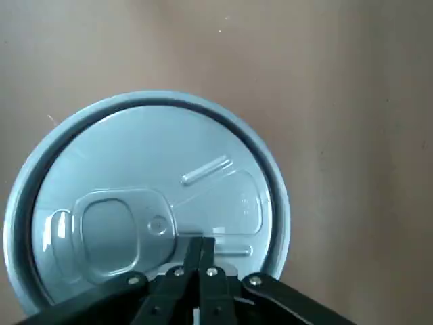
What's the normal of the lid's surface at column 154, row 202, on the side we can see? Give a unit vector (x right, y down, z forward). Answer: [0.17, -0.12, -0.98]
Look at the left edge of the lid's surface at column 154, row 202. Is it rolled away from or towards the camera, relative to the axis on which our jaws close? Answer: towards the camera
